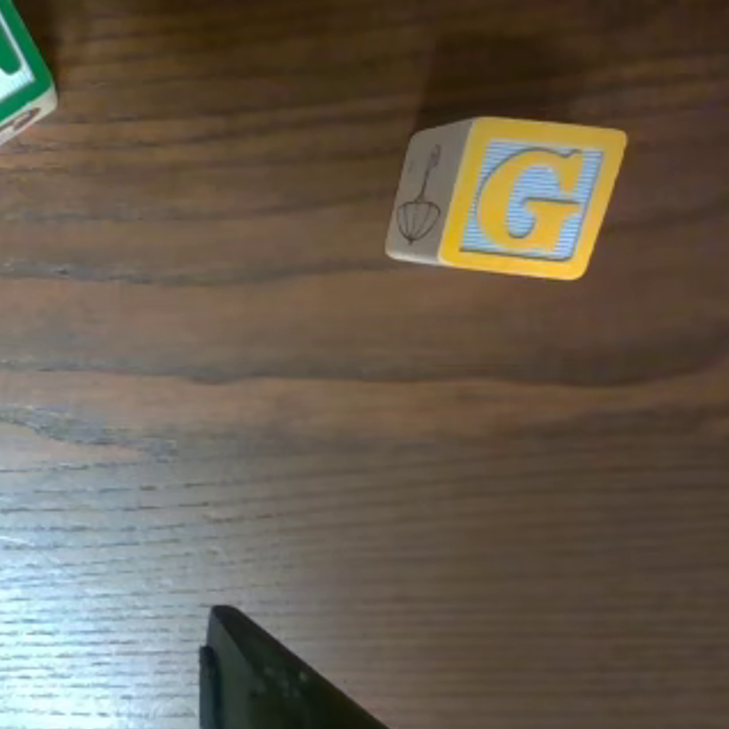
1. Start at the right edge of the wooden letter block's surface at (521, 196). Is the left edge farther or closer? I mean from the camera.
closer
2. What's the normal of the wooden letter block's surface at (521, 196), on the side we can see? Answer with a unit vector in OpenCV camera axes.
[0.31, 0.18, -0.93]
